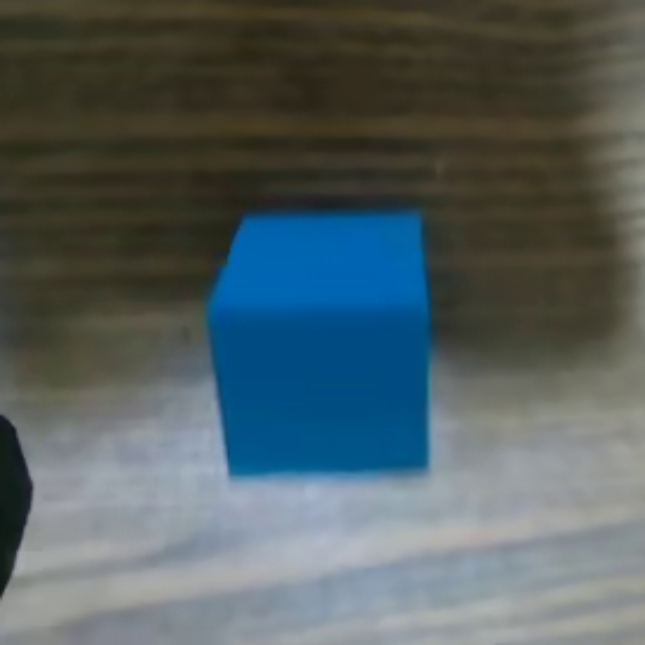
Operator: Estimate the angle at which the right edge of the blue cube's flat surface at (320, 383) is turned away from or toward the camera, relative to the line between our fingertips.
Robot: Away by 1°.
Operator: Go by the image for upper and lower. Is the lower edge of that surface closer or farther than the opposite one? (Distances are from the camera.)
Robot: Farther.
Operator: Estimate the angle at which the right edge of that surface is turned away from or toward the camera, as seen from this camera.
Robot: Toward by 4°.
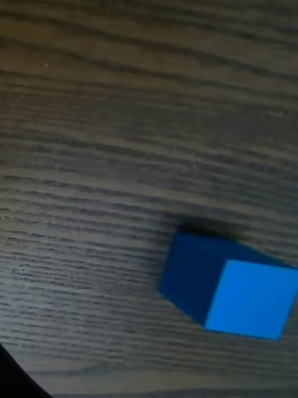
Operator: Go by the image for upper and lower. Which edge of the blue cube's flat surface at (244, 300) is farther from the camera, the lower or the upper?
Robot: Lower.
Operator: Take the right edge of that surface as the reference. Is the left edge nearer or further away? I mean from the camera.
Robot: Nearer.
